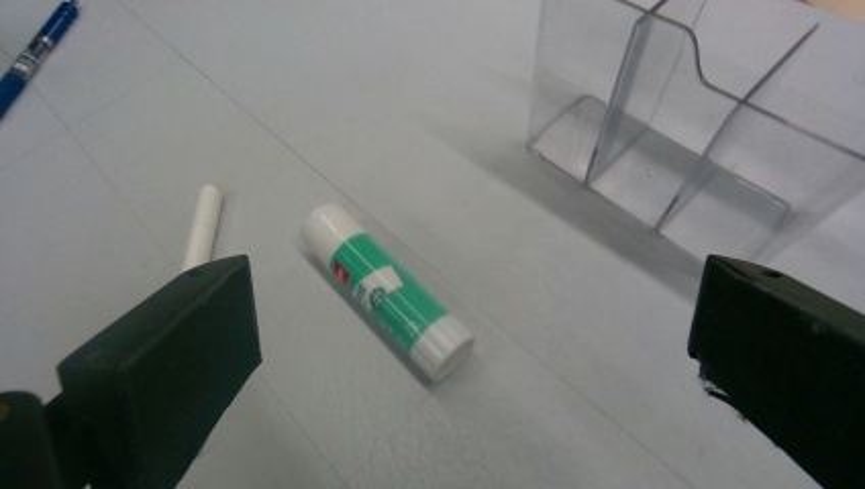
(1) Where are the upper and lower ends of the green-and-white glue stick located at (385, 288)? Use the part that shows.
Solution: (315, 210) and (455, 366)
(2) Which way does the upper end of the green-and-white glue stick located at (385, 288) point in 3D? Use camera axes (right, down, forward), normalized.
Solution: (-0.65, -0.64, 0.41)
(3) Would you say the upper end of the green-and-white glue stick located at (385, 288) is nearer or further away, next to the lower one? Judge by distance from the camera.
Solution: further away
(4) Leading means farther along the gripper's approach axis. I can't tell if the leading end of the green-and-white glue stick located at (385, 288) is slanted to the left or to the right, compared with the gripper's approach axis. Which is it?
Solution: to the left
